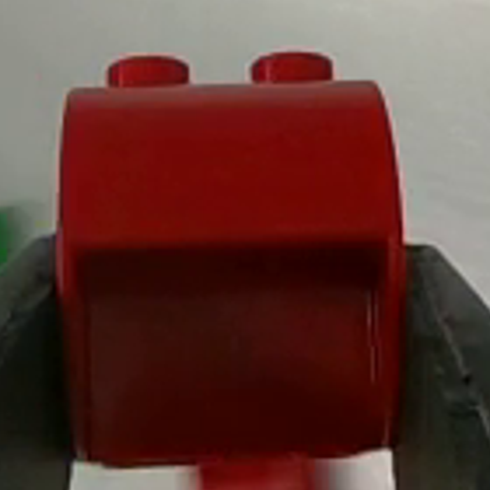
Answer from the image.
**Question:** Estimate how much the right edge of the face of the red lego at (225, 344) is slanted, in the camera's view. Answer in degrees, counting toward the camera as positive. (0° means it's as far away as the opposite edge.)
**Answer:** -1

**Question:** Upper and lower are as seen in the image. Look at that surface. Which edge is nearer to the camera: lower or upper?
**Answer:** upper

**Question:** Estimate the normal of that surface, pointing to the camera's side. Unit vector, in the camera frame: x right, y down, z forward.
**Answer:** [0.03, 0.34, -0.94]

